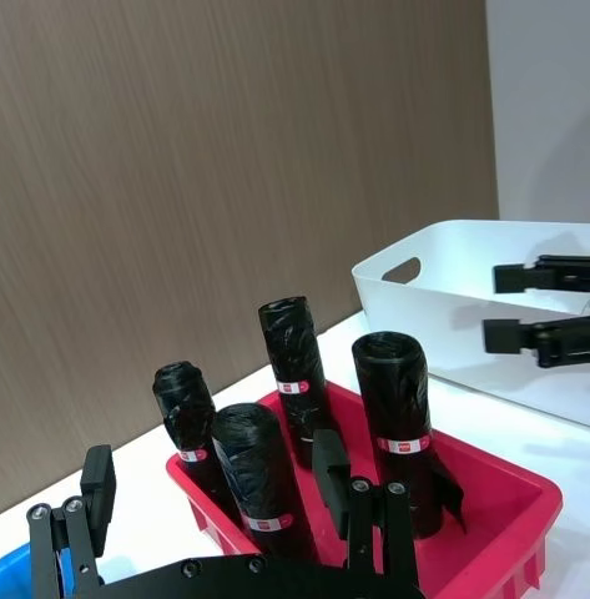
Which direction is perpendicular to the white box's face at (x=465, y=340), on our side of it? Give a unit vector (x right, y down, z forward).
x=-0.73, y=0.47, z=-0.49

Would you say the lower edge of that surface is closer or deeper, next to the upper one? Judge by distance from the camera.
deeper

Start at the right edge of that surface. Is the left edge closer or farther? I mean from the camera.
farther

